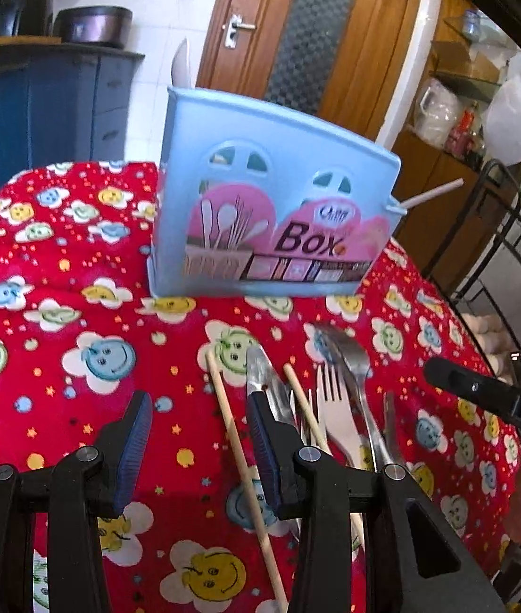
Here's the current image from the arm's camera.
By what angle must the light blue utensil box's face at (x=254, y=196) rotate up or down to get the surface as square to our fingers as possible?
turn it 33° up

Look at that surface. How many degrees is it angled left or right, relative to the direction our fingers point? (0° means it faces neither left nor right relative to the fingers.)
7° right

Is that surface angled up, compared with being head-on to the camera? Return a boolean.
false

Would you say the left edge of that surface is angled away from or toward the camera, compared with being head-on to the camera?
toward

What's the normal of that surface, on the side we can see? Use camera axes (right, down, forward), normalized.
(0.25, 0.71, -0.66)

